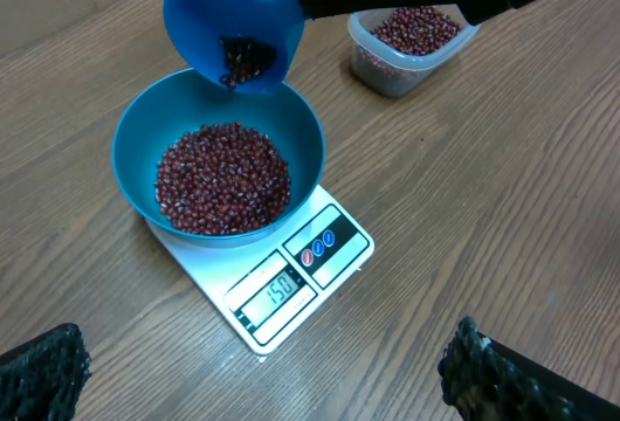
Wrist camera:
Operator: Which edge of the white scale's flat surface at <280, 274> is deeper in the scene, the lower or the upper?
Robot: upper
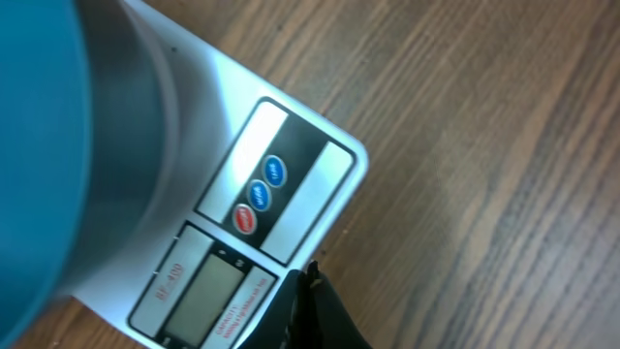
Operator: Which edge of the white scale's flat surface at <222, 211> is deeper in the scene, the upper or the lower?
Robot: lower
